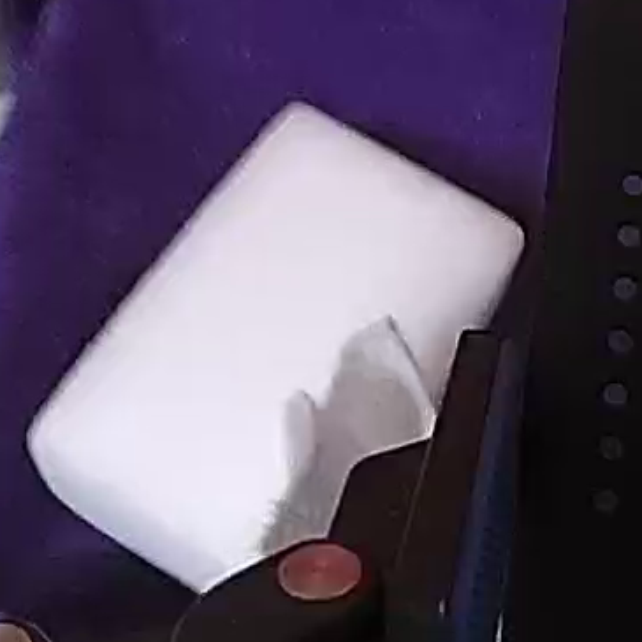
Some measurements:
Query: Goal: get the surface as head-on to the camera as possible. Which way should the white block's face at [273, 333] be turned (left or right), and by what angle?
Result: Turn it 3 deg left
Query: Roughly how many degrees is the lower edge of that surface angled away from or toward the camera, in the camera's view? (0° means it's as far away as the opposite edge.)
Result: 26 deg toward the camera
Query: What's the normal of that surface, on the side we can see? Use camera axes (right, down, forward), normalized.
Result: (0.09, -0.44, -0.89)
